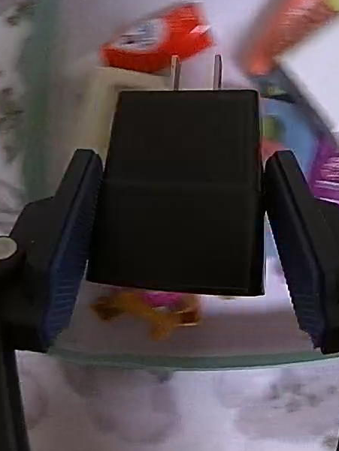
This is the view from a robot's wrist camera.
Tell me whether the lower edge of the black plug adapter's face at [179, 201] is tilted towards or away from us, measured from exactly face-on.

towards us

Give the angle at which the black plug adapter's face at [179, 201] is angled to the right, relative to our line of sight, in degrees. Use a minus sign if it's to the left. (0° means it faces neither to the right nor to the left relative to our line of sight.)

-7

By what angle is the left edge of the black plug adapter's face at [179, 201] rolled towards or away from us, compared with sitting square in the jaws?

7° away from us

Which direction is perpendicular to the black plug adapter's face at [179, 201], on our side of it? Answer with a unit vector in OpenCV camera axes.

[-0.13, -0.20, -0.97]

